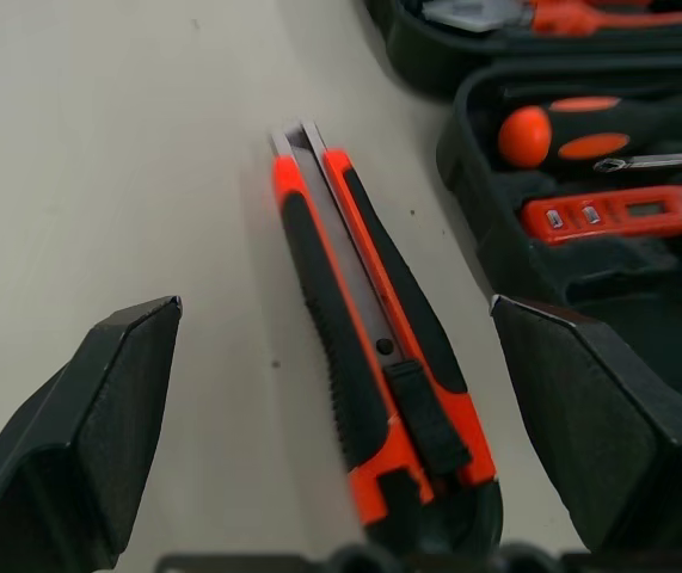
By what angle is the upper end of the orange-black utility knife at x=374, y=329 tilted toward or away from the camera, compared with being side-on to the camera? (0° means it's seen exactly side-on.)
28° away.
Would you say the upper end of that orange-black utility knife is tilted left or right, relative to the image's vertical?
Left.
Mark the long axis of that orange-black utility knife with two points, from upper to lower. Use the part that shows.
x=297, y=124 and x=459, y=559
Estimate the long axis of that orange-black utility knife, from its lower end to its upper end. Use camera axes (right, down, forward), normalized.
(-0.29, -0.83, 0.48)
